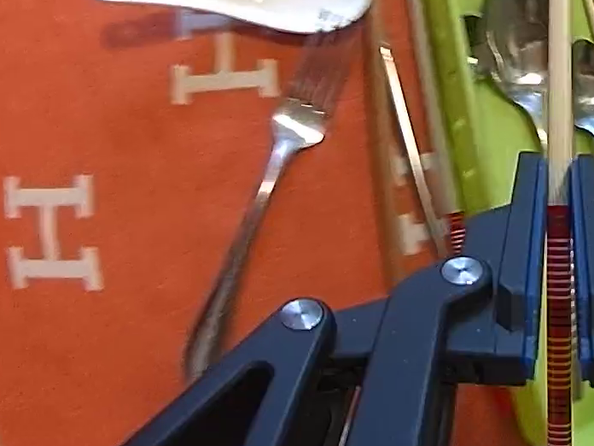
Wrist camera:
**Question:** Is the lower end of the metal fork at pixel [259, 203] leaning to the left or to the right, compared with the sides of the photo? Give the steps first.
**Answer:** Ends: lower [193, 382]; upper [346, 28]
Result: Left

